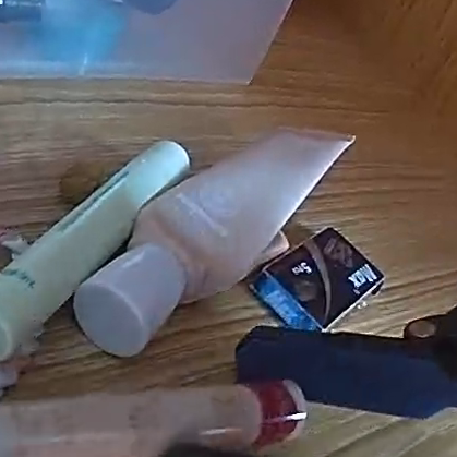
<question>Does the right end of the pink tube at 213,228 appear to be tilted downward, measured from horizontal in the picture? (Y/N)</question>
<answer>N</answer>
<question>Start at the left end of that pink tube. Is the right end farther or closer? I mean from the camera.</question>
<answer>farther</answer>
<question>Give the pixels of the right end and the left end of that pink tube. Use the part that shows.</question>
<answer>339,122 and 84,333</answer>
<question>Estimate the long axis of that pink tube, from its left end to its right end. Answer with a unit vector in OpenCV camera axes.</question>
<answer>(0.47, -0.39, 0.79)</answer>
